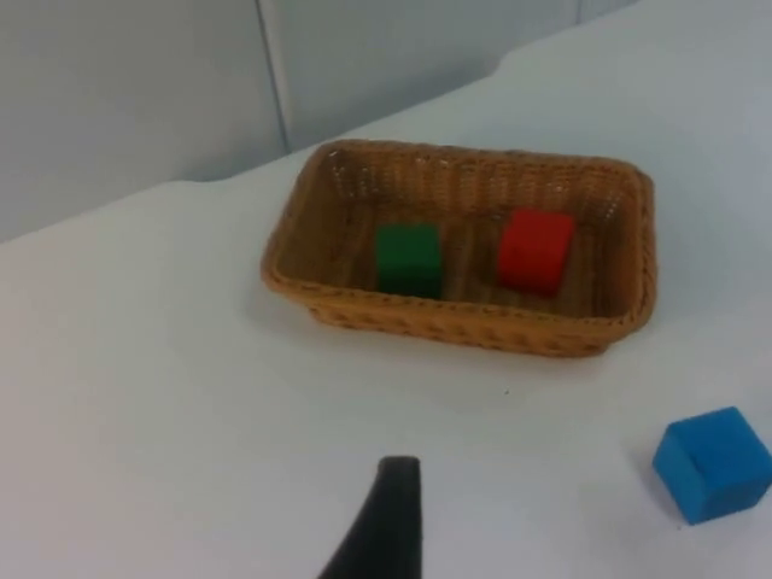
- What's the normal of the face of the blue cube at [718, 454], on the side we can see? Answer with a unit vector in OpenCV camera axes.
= (-0.07, -0.67, -0.74)
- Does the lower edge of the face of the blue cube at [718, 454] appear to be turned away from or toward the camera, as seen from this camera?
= toward the camera
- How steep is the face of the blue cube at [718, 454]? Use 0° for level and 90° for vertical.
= 1°
